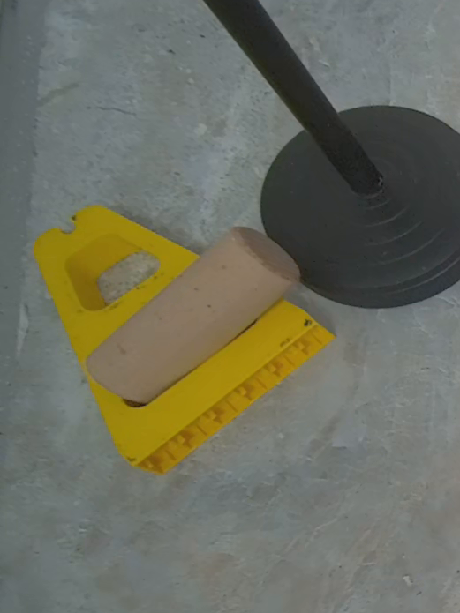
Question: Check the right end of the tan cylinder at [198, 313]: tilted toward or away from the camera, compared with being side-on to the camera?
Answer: toward

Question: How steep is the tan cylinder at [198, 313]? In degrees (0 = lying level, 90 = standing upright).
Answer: 14 deg

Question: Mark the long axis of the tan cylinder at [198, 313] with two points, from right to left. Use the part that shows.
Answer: [278, 245] and [109, 390]

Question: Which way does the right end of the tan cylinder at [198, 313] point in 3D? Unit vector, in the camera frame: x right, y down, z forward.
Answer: x=0.62, y=-0.68, z=-0.40

